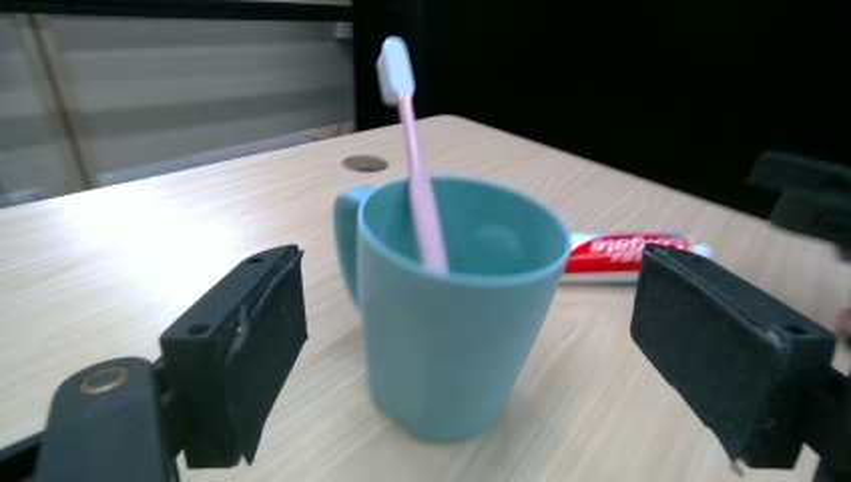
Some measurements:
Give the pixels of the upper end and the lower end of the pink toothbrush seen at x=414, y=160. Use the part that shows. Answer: x=389, y=37 and x=437, y=273
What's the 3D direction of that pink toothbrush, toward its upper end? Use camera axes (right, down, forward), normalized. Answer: x=-0.19, y=-0.96, z=0.19
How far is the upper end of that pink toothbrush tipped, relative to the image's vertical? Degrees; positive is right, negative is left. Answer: -12
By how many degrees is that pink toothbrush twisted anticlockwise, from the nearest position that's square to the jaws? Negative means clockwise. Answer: 13
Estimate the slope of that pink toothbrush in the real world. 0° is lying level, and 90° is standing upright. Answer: 44°
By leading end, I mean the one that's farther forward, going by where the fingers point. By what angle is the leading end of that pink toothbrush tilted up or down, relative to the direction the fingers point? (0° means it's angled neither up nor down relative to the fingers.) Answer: 61° up
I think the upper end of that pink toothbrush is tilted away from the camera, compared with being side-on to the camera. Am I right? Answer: Yes
